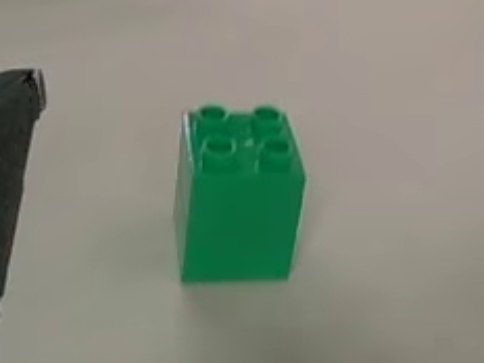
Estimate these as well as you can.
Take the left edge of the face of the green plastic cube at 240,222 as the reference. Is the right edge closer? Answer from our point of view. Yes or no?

No

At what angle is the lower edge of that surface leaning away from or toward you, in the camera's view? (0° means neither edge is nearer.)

Away by 40°

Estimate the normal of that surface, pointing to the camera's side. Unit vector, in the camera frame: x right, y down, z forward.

x=0.14, y=0.59, z=-0.79

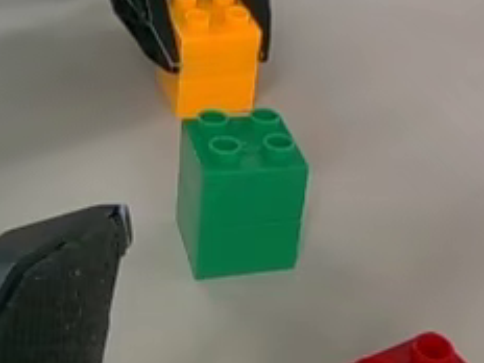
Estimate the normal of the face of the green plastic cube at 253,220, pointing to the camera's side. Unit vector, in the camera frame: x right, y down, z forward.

x=0.22, y=0.53, z=-0.82

